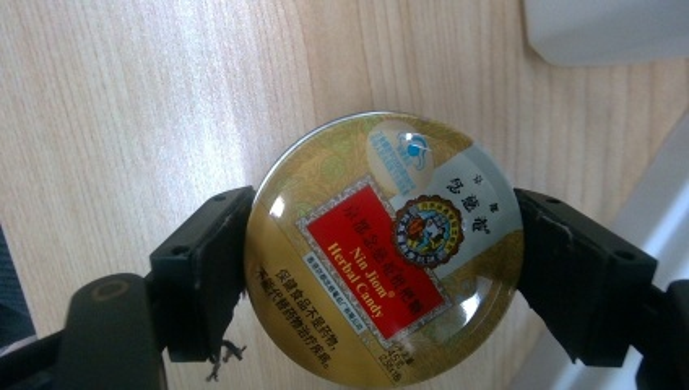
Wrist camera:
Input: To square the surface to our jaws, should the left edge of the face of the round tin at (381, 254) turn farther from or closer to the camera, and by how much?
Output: Turn it farther from the camera by 2 degrees
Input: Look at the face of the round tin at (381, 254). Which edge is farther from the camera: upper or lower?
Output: Lower
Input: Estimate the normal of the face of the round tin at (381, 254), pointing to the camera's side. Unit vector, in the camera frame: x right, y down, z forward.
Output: [0.04, 0.12, -0.99]
